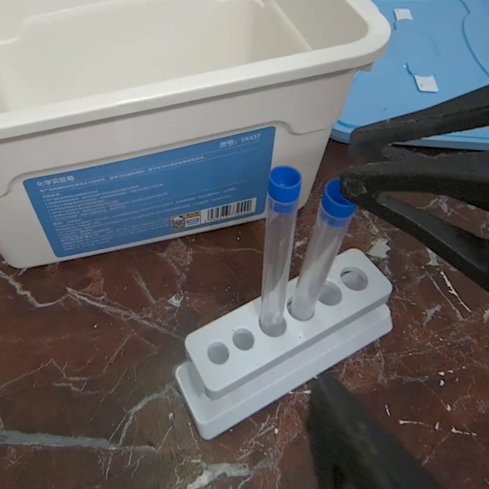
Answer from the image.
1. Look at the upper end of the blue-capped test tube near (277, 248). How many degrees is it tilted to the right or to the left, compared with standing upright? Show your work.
Ends: upper (284, 165); lower (270, 336)
Axis, lower to upper (right, down, forward): [0.02, -0.63, -0.78]
Up: [0.05, -0.57, -0.82]
Result: left by 3°
